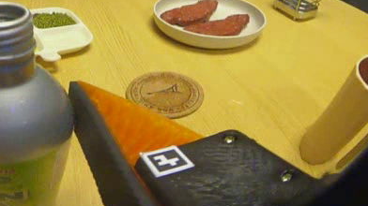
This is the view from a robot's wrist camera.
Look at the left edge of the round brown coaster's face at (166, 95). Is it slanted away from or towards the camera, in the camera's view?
Towards the camera
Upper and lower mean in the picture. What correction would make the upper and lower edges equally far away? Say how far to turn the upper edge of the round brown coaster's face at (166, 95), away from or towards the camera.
Turn it towards the camera by 48°
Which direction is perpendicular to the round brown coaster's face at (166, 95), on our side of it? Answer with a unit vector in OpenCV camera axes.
[0.17, -0.71, -0.68]
